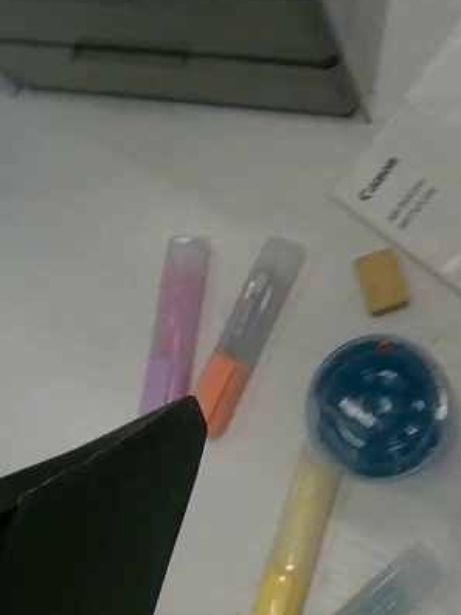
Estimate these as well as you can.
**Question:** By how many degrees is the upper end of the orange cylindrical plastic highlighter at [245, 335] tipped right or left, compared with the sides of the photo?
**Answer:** 26 deg right

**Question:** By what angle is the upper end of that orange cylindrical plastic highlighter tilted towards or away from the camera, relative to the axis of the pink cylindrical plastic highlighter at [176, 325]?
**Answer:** 3 deg towards the camera

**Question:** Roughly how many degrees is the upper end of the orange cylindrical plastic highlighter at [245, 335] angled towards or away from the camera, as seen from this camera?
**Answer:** 8 deg away from the camera

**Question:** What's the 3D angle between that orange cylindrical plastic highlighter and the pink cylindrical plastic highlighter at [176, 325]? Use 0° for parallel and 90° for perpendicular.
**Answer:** 18 deg

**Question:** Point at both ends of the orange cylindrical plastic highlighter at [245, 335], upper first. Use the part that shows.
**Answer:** [290, 241] and [199, 431]

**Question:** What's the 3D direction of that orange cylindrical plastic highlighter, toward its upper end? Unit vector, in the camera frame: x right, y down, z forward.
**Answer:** [0.43, -0.89, 0.16]

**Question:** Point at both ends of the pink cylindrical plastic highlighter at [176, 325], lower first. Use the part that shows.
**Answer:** [162, 415] and [190, 235]

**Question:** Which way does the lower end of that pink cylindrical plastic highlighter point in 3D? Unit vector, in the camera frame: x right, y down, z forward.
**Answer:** [-0.14, 0.96, -0.23]

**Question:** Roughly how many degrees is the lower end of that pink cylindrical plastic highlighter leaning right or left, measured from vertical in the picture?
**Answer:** 9 deg left

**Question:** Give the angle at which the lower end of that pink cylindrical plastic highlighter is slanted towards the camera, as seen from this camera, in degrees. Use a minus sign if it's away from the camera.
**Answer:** 11

